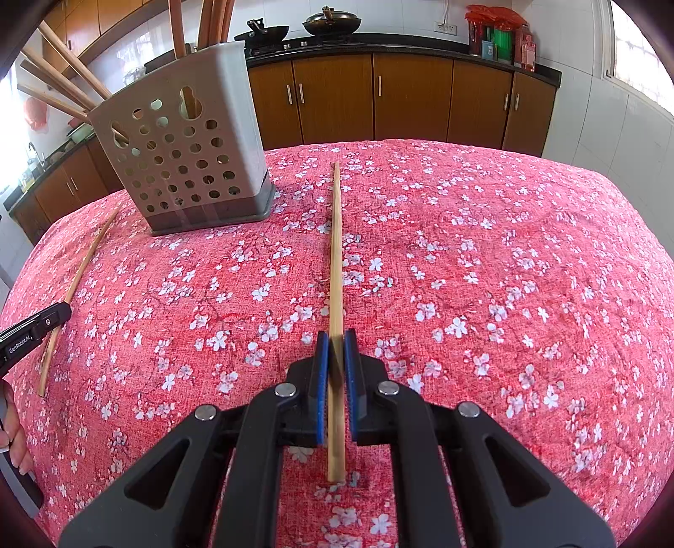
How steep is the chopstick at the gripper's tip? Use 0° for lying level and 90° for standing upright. 1 degree
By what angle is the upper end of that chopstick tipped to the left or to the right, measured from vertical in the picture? 0 degrees
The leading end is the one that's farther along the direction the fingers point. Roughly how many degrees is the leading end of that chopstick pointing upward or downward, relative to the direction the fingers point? 34 degrees up
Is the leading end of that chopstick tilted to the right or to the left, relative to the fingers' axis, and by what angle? 0 degrees
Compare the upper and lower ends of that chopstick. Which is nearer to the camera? lower
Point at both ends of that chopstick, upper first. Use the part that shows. (x=336, y=161) and (x=336, y=482)
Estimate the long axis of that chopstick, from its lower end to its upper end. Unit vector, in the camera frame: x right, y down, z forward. x=0.00, y=-0.75, z=0.66
